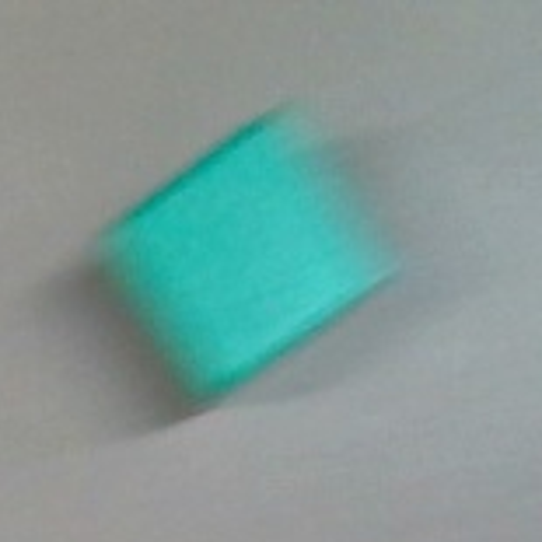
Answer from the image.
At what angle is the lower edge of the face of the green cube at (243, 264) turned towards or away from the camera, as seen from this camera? 9 degrees towards
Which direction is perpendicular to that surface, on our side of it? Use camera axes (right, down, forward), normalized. x=0.07, y=-0.15, z=-0.99
